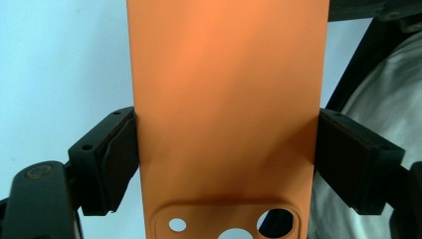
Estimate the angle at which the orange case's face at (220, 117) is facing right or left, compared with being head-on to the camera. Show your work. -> Normal (right, down, forward): (0.01, 0.21, -0.98)
Result: 3° right
